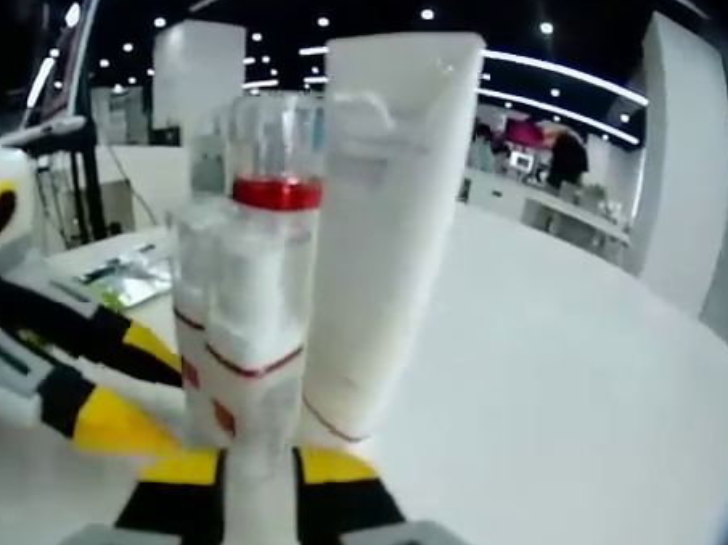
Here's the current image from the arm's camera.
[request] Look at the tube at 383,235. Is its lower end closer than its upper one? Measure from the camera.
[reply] No
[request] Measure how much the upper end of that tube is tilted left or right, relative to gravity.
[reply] 1° right
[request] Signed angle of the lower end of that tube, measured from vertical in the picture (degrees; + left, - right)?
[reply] 10
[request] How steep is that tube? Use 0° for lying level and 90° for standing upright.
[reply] 89°
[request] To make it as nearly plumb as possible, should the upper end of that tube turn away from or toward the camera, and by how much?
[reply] 0°
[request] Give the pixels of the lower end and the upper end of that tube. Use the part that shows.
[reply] 329,449 and 404,18
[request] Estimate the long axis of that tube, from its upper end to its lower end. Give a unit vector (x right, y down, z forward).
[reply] (-0.18, 0.91, 0.37)
